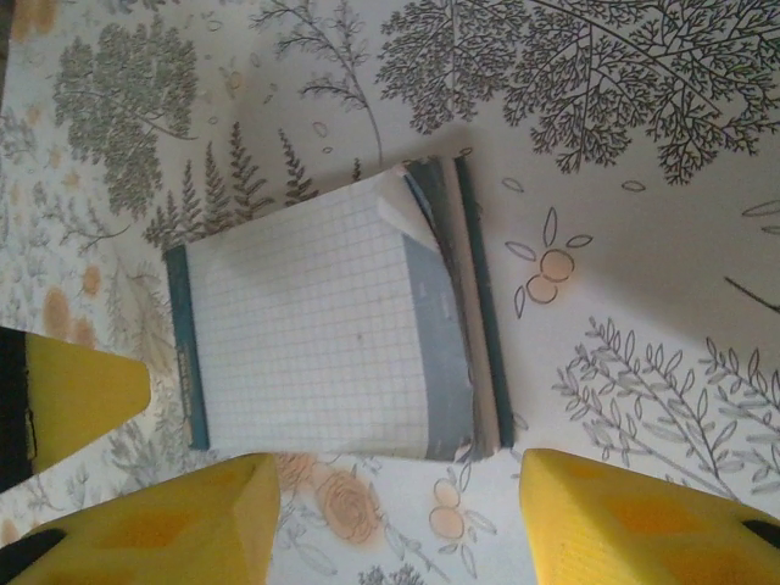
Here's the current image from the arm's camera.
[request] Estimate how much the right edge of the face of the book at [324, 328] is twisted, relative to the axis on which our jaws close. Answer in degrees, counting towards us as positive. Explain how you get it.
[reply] Normal (right, down, forward): x=-0.55, y=0.03, z=-0.83
Line between the fingertips: x=1.00, y=-0.02, z=-0.01
Result: 33
